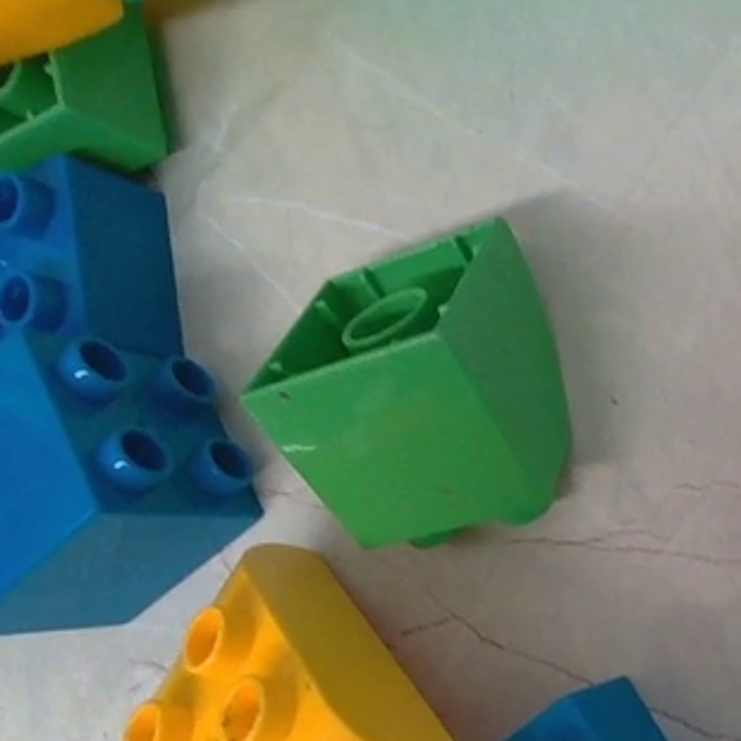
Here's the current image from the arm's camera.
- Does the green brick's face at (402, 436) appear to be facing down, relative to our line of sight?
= Yes
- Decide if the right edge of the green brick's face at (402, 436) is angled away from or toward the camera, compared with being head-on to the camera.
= Toward
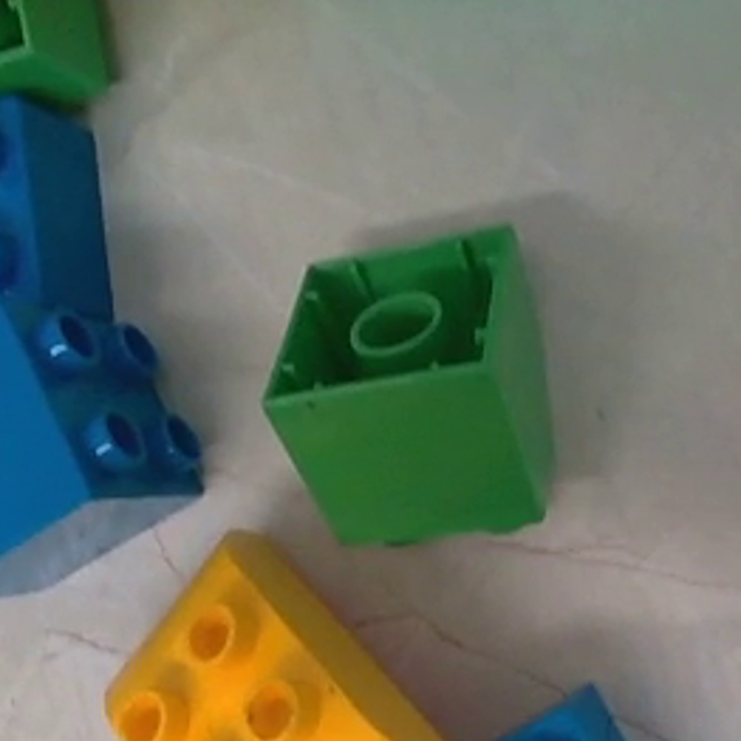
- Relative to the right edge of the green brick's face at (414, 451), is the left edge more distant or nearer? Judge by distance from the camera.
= More distant
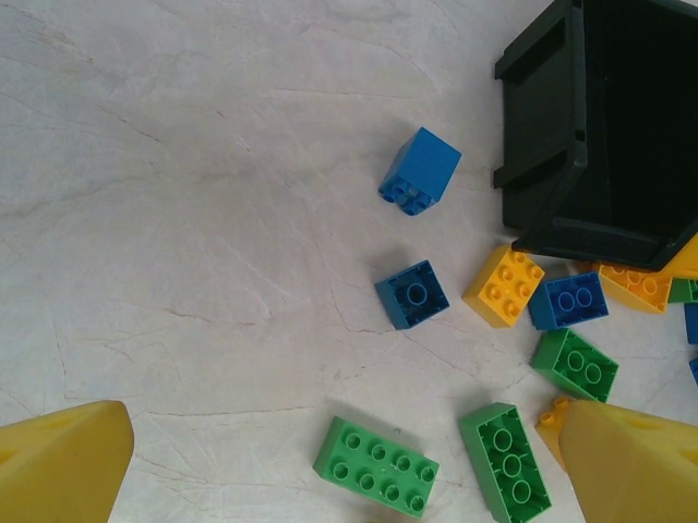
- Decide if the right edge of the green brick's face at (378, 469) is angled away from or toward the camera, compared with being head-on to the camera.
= Away
